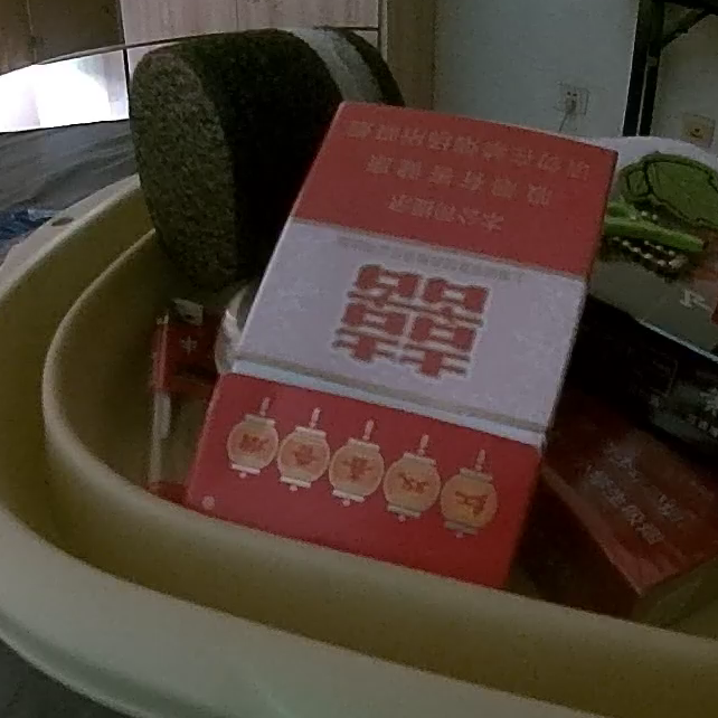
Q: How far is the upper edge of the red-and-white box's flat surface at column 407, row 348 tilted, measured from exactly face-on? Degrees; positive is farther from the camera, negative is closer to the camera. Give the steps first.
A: Normal (right, down, forward): x=-0.20, y=-0.43, z=-0.88
Result: 27
